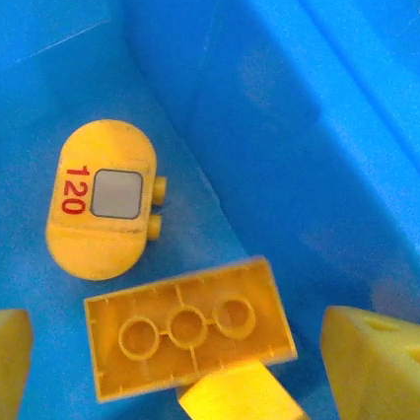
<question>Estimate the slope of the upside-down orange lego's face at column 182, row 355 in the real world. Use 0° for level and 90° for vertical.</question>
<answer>3 degrees.</answer>
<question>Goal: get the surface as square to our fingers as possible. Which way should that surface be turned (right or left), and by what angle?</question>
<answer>Turn it 2 degrees left.</answer>
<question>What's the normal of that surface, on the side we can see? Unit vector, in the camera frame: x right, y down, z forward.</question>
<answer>(0.11, -0.15, -0.98)</answer>
